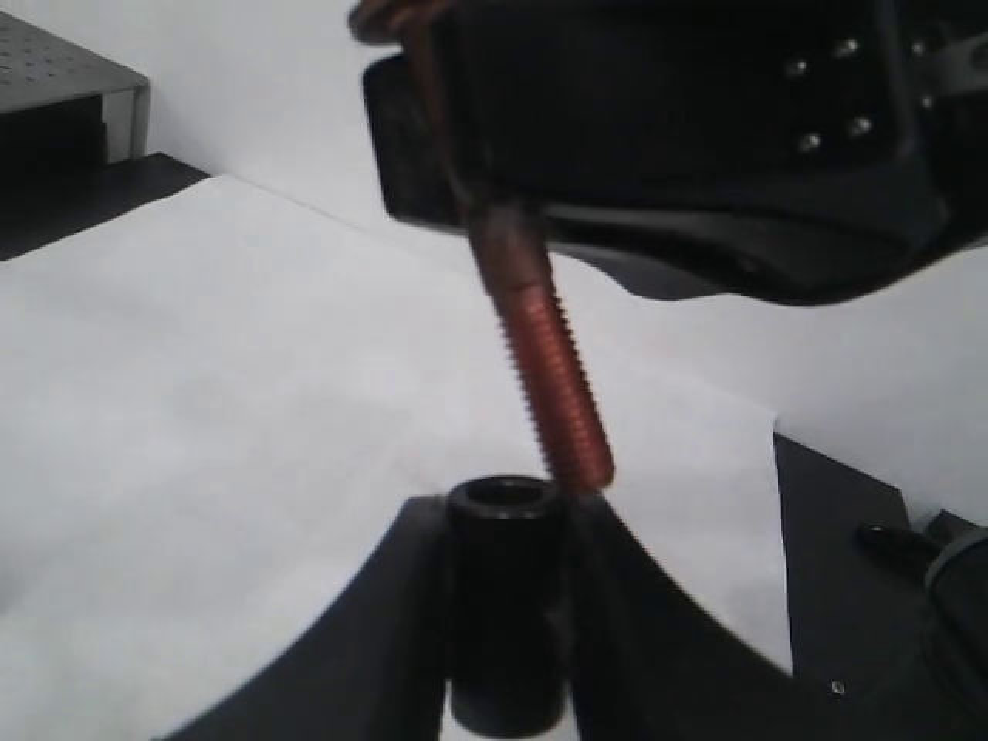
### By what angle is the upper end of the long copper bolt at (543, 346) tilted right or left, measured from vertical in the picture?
19 deg left

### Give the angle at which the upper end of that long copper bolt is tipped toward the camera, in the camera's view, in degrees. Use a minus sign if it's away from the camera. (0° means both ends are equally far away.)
3

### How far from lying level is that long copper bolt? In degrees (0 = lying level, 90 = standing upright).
40 deg

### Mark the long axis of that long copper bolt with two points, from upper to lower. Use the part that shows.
(493, 203) and (594, 491)

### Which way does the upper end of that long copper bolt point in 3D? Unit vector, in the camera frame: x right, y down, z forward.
[-0.33, -0.94, -0.06]

